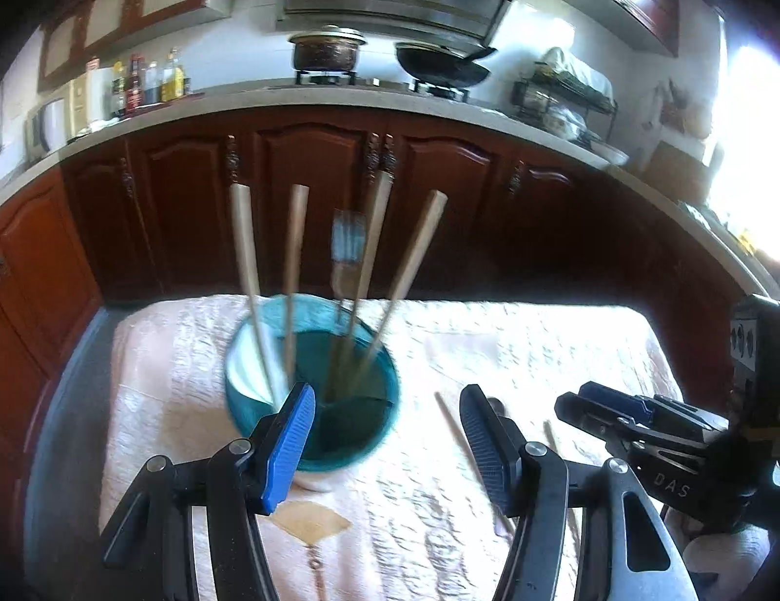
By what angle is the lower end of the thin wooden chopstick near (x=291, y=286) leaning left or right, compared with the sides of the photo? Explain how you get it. Ends: lower (x=289, y=388); upper (x=301, y=184)
Result: 3° left
